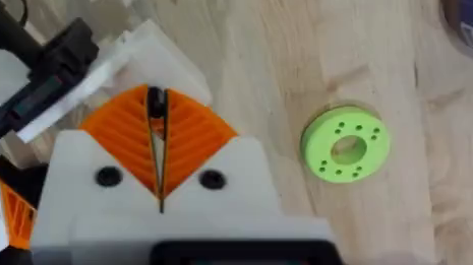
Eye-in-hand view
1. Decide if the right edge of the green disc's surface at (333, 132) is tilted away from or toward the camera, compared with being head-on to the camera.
Away
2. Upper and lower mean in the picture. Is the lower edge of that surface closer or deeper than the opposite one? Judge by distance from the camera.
Deeper
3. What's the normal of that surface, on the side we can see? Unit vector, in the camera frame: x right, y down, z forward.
x=0.17, y=0.50, z=-0.85
